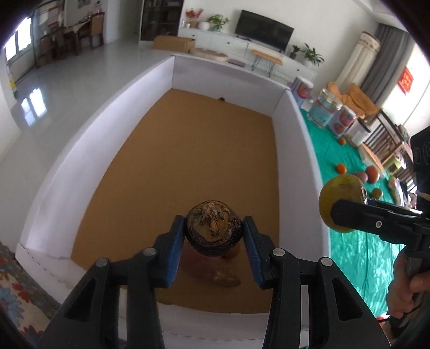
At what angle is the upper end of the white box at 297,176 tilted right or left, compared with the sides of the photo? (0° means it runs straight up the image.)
Left by 7°.
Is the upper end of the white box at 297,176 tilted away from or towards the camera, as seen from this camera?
Away from the camera.
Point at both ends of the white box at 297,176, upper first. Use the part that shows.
279,91 and 300,262
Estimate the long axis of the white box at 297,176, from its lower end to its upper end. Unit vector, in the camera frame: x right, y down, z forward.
[0.18, -0.81, 0.56]
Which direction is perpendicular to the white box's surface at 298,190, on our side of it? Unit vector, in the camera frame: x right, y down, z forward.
[-0.96, -0.26, -0.06]
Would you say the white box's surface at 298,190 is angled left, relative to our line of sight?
Yes.
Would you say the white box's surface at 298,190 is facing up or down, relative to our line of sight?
Up.
